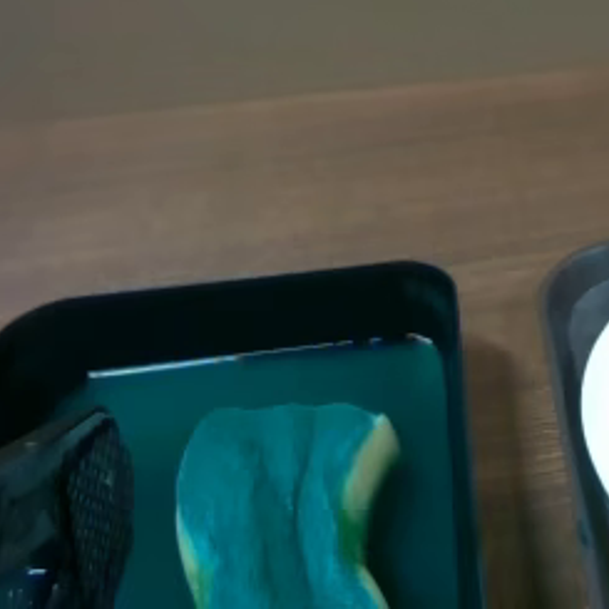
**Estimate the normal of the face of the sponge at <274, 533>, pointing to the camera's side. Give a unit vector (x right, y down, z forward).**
x=-0.19, y=-0.75, z=-0.64

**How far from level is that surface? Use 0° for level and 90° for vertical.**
3 degrees.

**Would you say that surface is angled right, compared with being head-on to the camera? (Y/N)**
N

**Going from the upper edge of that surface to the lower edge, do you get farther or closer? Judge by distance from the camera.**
Closer.

